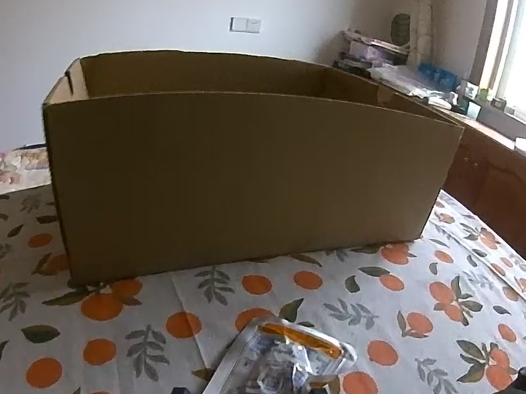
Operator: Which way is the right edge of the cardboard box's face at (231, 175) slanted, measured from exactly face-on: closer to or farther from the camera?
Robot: farther from the camera
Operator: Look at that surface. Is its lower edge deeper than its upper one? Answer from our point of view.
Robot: yep
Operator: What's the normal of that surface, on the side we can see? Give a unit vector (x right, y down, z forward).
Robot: x=0.38, y=0.51, z=-0.77
